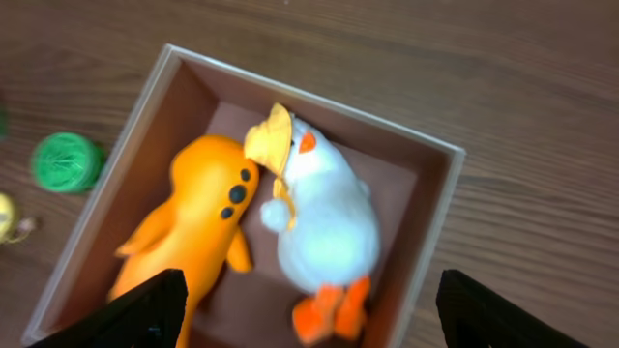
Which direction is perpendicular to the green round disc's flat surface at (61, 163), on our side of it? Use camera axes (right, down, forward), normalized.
x=-0.09, y=-0.11, z=-0.99

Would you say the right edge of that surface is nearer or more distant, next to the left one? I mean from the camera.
nearer

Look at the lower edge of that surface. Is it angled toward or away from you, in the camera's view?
toward

